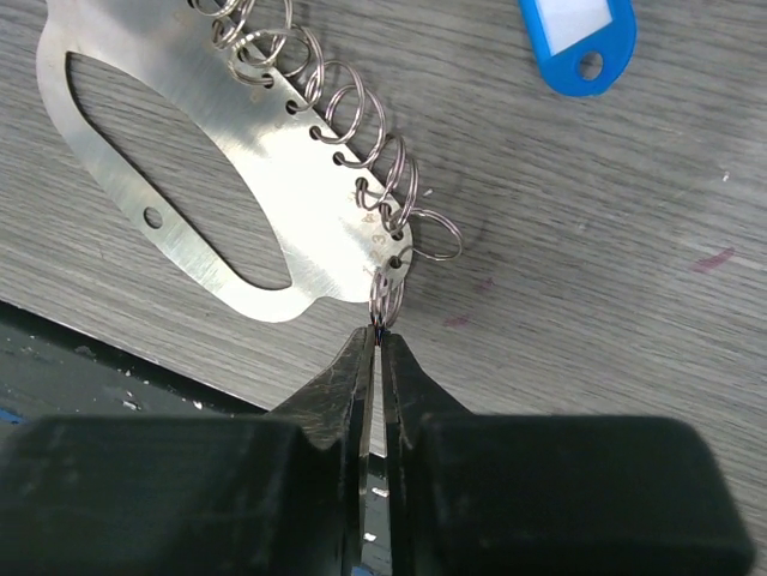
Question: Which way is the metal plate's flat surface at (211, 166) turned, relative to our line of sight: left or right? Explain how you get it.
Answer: Normal (right, down, forward): x=-0.29, y=0.38, z=-0.88
Result: left

